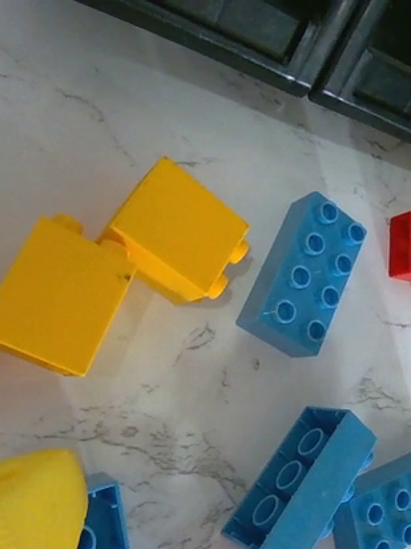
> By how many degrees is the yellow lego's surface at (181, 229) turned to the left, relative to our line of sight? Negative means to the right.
-20
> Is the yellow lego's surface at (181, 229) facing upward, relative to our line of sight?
yep
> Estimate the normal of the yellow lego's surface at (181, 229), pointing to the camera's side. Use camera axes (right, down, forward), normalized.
(0.37, -0.17, -0.91)
